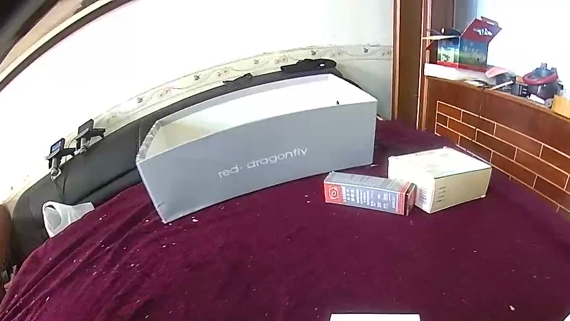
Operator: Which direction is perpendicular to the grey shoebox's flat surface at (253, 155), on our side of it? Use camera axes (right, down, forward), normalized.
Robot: x=0.21, y=0.45, z=-0.87
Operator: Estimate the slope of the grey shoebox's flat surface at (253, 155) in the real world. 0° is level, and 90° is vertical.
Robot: 80 degrees
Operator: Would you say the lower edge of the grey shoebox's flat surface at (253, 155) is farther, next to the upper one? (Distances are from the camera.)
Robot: yes
